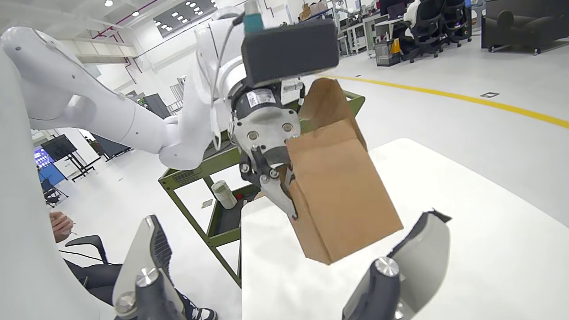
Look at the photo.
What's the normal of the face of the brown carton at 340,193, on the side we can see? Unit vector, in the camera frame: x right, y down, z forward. [0.10, -0.36, -0.93]
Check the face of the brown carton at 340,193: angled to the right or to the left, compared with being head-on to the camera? To the right.
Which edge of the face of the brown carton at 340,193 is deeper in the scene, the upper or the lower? The upper edge.
